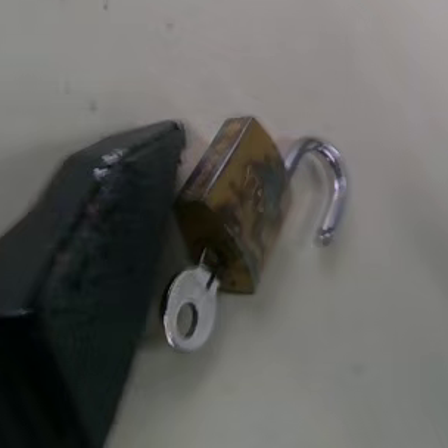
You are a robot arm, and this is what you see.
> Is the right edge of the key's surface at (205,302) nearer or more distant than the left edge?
more distant
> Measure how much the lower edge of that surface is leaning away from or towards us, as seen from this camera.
towards by 1°
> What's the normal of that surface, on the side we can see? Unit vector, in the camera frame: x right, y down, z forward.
x=0.83, y=-0.07, z=-0.56
